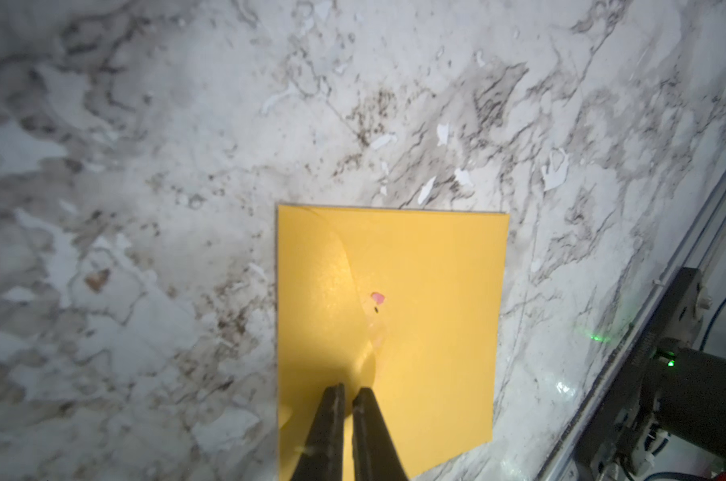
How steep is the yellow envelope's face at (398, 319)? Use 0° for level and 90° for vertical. 1 degree.
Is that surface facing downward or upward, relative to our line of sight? Down.
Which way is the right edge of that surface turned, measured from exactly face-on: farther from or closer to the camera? Farther.
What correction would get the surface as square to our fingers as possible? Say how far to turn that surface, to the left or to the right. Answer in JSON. {"turn": "left", "degrees": 29}
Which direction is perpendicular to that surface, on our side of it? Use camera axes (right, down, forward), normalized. (0.52, 0.11, -0.85)
